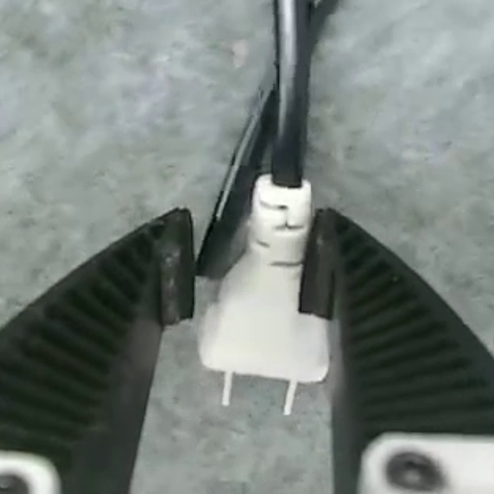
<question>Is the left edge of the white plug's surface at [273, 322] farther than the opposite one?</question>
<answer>Yep</answer>
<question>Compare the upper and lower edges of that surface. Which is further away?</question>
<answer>The lower edge</answer>
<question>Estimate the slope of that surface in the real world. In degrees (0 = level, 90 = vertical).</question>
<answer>12°</answer>
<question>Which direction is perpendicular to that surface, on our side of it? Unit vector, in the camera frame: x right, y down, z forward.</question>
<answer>(-0.18, 0.46, -0.87)</answer>
